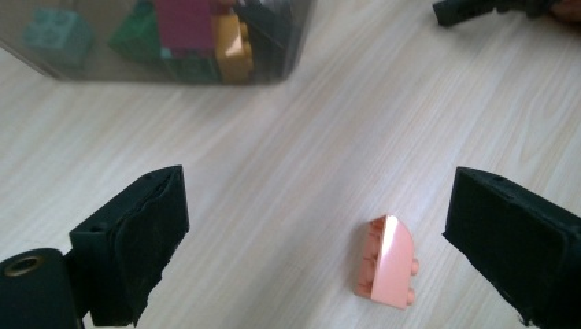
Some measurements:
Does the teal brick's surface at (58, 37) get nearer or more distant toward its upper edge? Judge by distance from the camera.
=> nearer
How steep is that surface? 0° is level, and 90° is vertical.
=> 85°
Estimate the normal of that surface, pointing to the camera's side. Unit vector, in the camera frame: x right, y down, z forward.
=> [-0.01, 0.97, -0.24]
